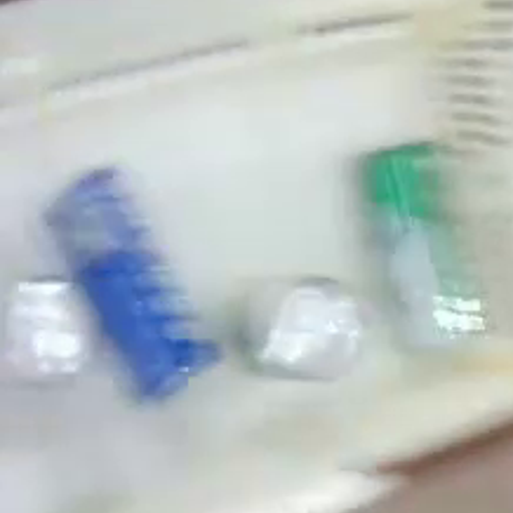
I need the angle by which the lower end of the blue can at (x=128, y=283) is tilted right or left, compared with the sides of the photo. right by 29 degrees
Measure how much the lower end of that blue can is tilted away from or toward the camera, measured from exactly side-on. toward by 6 degrees
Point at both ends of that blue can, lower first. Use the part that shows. (x=186, y=383) and (x=75, y=181)
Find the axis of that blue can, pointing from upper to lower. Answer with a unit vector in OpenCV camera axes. [0.52, 0.85, -0.05]
